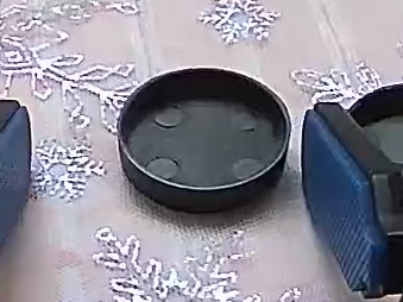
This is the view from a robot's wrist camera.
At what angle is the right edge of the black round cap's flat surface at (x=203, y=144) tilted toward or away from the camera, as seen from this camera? 1° away from the camera
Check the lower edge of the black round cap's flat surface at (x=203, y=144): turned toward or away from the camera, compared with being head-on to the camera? toward the camera
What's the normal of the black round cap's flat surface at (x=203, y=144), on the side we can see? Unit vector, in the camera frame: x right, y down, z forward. [0.01, -0.69, -0.72]
